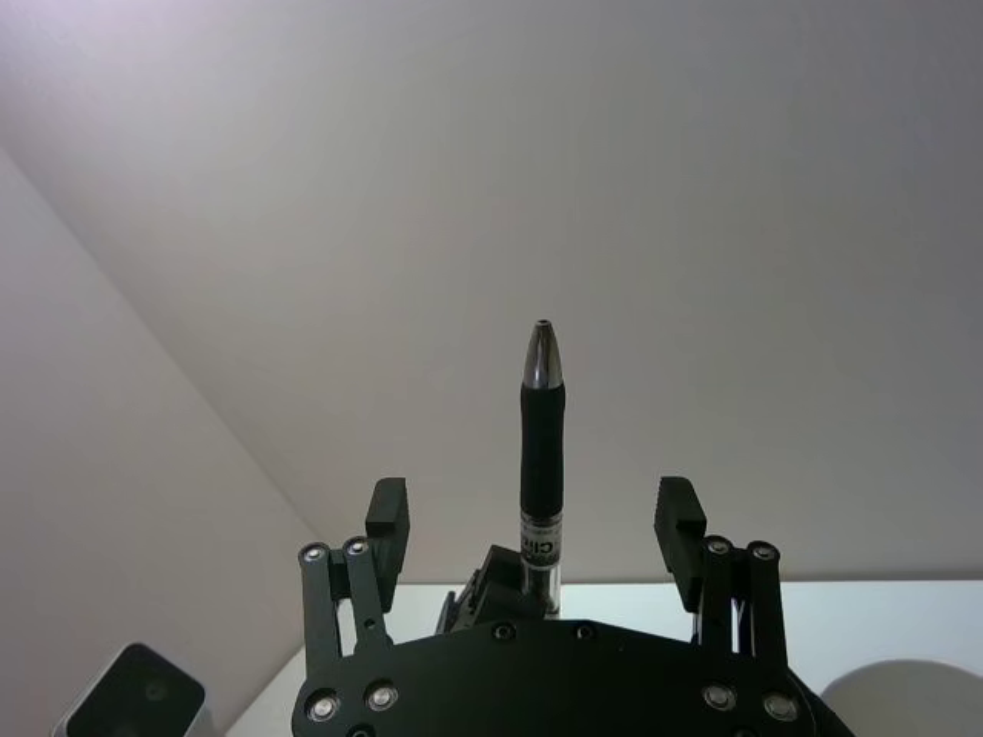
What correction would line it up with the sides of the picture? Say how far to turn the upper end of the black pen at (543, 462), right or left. 0 degrees
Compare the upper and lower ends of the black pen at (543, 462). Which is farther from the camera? lower
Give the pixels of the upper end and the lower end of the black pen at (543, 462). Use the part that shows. (543, 320) and (542, 614)
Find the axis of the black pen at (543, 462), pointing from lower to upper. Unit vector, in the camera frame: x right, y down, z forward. x=-0.03, y=-0.93, z=-0.37
